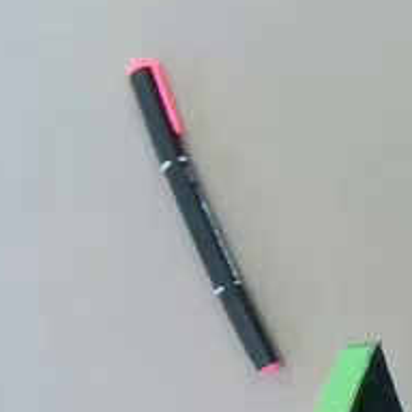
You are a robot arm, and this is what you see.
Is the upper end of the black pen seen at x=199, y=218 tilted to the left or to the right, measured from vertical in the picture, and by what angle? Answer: 23° left.
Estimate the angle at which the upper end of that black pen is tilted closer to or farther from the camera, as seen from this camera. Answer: 17° farther.
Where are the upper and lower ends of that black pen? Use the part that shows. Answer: x=138, y=58 and x=271, y=374
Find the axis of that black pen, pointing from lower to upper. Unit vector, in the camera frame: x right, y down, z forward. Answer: (-0.38, -0.88, 0.30)
